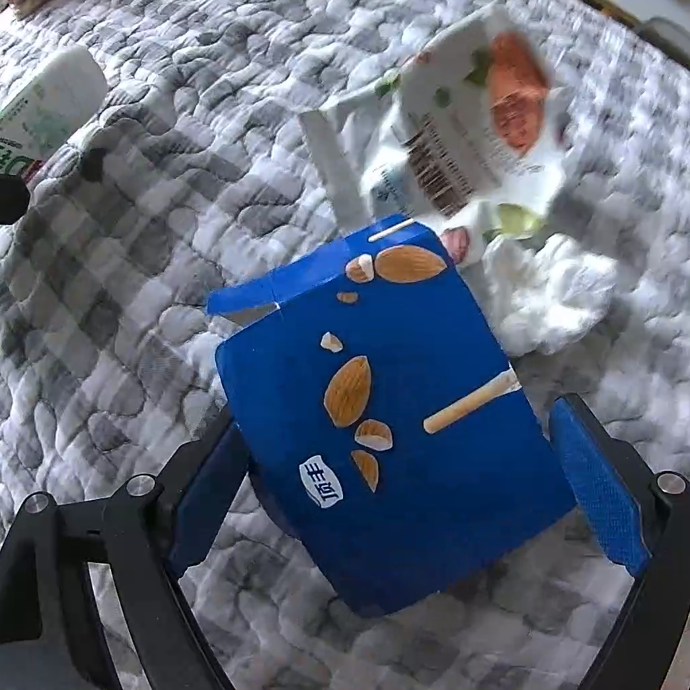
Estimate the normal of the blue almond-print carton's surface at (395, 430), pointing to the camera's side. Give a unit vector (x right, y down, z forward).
(-0.08, -0.13, -0.99)
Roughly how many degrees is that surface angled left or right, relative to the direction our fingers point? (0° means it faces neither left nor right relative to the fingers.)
4° right
